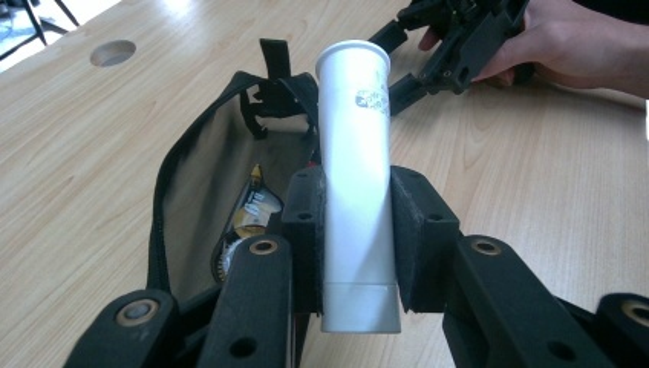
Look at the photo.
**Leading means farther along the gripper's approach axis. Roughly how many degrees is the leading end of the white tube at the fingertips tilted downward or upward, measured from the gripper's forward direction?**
up by 52 degrees

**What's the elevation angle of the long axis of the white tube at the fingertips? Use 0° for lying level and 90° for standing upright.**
15 degrees

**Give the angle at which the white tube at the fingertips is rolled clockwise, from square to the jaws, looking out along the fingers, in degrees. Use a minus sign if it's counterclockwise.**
-1

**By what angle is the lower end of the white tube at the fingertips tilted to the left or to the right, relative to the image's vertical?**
right by 3 degrees

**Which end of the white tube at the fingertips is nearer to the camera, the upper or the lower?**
lower

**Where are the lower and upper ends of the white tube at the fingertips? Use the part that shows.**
360,332 and 346,40

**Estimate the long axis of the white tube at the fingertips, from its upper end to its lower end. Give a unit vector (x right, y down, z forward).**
[0.02, 0.94, -0.33]

